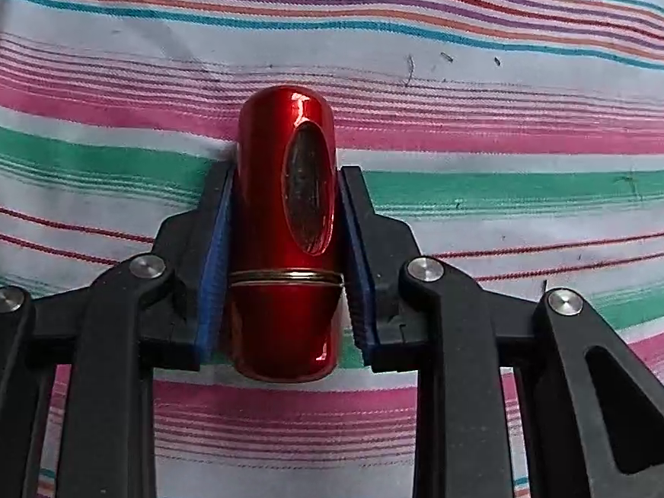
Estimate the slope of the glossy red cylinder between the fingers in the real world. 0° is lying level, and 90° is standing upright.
1°

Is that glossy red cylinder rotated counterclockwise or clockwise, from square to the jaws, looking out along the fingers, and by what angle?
clockwise by 2°

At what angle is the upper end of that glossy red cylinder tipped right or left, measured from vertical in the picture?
right by 2°

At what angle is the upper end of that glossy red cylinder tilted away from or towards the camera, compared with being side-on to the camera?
away from the camera by 6°

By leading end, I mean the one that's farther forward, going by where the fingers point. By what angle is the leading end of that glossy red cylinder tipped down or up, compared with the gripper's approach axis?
up by 48°

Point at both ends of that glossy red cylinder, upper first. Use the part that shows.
[289, 85] and [280, 382]

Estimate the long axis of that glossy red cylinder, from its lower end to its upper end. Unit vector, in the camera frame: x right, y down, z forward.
x=0.00, y=-1.00, z=0.07

